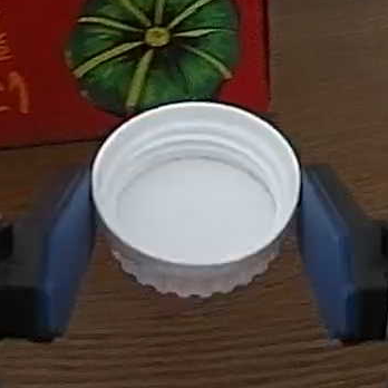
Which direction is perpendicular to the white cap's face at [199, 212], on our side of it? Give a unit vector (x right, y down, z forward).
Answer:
x=-0.02, y=-0.63, z=-0.78
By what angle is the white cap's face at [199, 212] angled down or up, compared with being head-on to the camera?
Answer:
38° up
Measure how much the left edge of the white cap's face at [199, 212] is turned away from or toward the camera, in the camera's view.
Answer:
1° away
